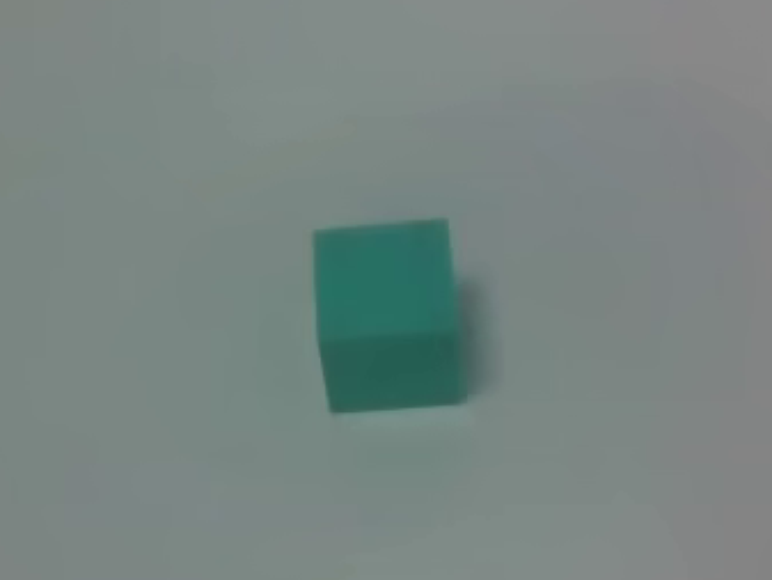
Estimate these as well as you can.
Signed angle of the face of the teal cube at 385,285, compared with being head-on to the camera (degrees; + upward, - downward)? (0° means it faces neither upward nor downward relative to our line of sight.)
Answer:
35
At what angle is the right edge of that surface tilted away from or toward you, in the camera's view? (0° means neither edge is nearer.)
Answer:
5 degrees toward me
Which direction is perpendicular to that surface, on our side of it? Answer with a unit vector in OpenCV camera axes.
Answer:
x=-0.08, y=-0.57, z=-0.82
